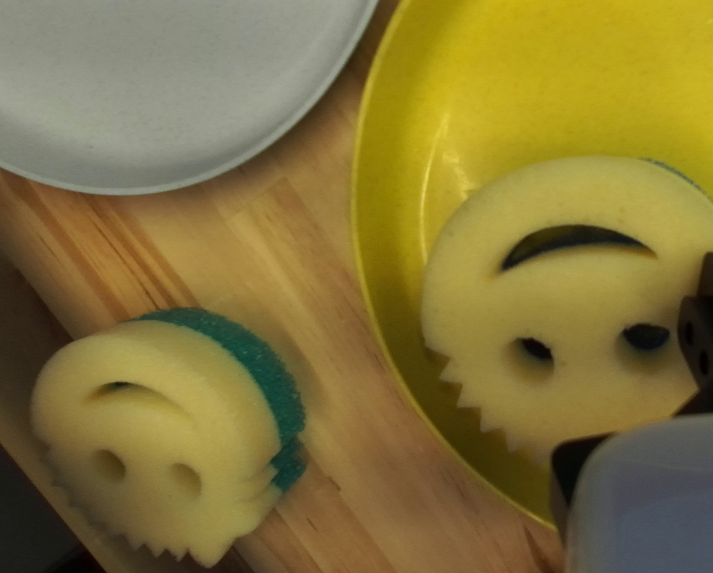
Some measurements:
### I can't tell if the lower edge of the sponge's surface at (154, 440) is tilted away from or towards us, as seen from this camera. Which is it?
away from us

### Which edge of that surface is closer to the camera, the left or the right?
the right edge

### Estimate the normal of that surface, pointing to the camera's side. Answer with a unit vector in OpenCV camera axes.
[-0.42, 0.25, -0.87]

